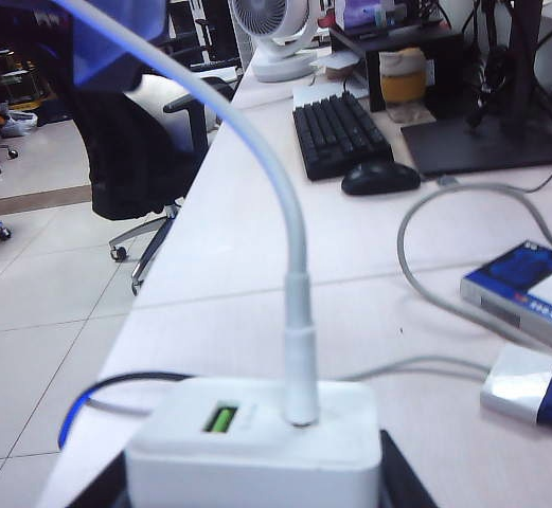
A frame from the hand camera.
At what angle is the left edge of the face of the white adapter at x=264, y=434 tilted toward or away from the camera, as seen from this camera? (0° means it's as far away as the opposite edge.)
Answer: Away from the camera by 3 degrees
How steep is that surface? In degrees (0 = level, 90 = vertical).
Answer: 17 degrees
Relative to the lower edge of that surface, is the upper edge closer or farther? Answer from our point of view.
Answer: Farther
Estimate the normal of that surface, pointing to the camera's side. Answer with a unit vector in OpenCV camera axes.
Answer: [-0.01, -0.96, -0.29]
